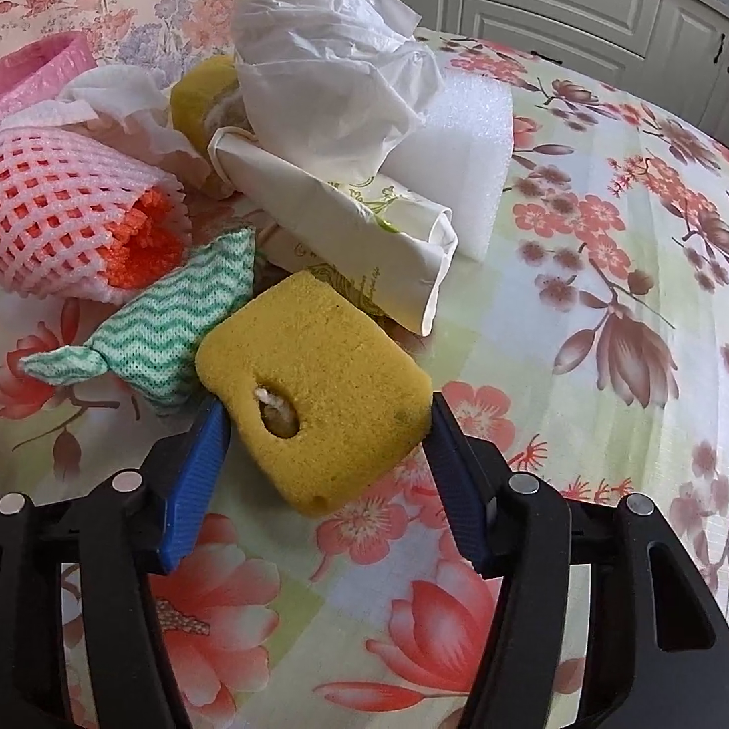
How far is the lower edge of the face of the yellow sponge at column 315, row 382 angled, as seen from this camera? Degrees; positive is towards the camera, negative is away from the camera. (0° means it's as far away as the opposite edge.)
16
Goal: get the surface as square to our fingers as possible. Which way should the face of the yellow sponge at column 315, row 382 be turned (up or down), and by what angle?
turn it 42° down
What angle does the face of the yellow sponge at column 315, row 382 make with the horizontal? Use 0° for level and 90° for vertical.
8°
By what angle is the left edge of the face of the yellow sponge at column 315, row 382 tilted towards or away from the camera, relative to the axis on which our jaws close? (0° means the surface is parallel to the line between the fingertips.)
3° away
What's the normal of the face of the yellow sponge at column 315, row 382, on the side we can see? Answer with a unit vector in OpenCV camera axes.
(0.04, -0.32, -0.95)
